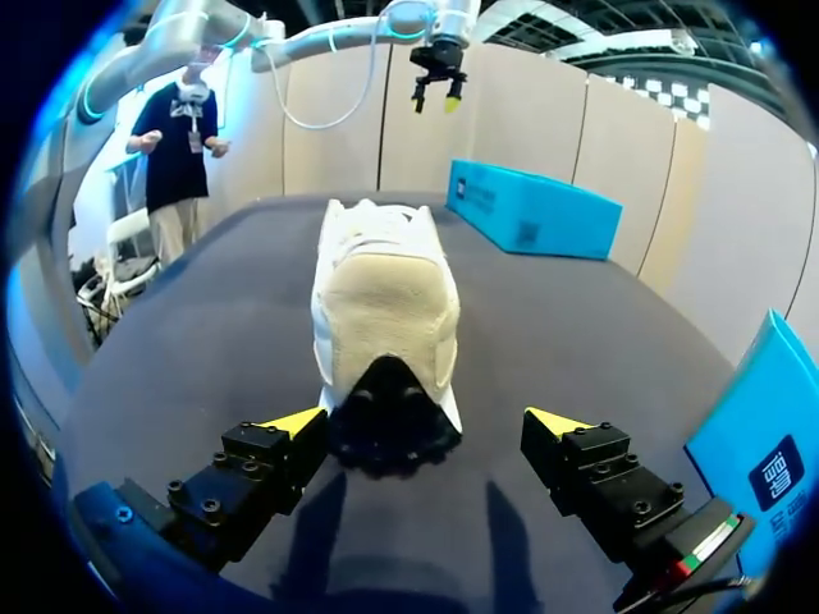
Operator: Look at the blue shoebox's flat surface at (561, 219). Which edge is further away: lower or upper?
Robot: Lower
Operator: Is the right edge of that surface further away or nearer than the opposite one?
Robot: Further away
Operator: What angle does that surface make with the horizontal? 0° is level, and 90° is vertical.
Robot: 90°
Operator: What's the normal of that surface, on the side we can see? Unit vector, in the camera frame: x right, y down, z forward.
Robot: [0.18, 0.55, -0.81]
